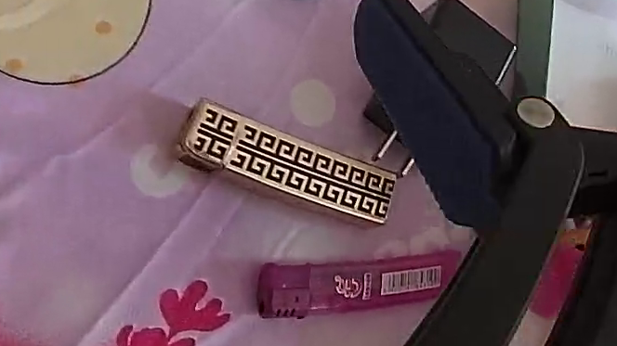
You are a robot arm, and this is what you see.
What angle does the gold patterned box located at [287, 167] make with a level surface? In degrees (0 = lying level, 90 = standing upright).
1 deg
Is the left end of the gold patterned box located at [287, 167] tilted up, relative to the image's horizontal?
yep
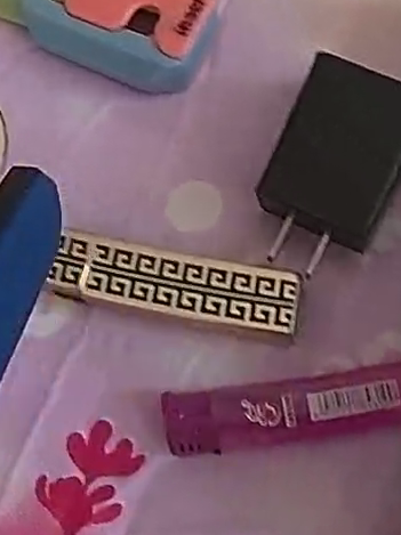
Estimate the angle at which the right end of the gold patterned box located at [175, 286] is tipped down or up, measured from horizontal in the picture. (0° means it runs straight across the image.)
12 deg down
